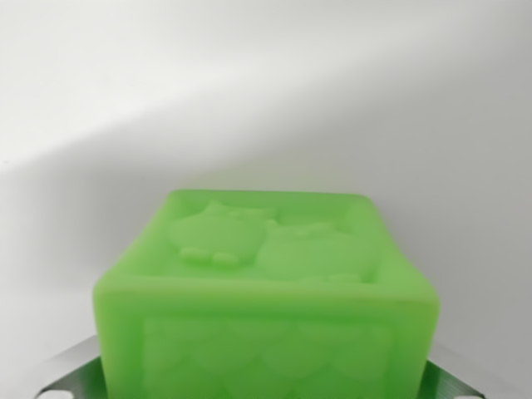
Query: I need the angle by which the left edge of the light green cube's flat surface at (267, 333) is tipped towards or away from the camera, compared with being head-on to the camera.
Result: 1 deg away.
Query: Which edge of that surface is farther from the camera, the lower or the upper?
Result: Lower.
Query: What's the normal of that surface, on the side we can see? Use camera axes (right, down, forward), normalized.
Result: [-0.01, 0.40, -0.92]
